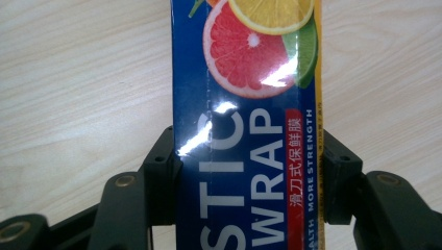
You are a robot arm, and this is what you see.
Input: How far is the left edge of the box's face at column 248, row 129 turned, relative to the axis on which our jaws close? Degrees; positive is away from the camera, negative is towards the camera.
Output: 3
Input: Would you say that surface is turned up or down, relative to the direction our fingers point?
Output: up
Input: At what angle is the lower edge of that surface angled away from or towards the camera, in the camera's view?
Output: away from the camera by 2 deg
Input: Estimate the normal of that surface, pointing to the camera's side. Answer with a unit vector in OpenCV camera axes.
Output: x=-0.05, y=0.01, z=-1.00
